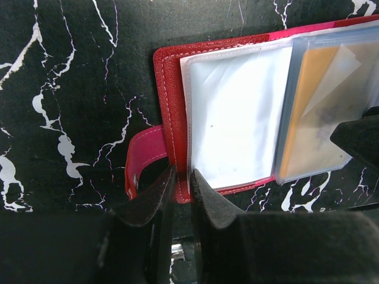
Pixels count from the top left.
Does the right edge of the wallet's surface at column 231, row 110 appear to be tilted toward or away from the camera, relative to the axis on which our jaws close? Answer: Away from the camera
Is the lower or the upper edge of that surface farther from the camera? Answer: The lower edge
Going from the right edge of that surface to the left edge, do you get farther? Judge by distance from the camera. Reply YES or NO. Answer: NO
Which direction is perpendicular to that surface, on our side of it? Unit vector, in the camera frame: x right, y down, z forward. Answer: x=0.17, y=0.50, z=-0.85
